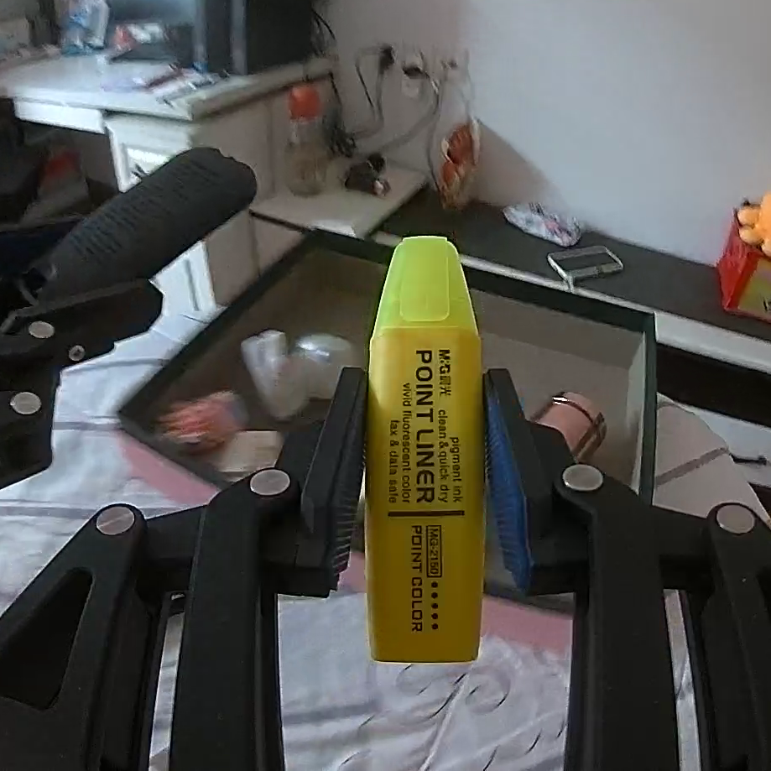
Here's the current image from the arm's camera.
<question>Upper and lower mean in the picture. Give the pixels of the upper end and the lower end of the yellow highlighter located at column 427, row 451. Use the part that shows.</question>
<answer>column 427, row 236 and column 427, row 662</answer>
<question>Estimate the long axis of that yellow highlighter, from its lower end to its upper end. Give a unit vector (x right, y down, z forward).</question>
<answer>x=0.03, y=-0.96, z=0.27</answer>
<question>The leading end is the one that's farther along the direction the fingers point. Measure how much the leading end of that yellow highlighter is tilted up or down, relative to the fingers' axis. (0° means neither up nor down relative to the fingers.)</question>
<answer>45° up</answer>
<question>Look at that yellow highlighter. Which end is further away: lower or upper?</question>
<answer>the upper end</answer>
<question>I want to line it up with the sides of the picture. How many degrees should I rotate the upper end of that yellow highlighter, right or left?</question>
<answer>0°</answer>
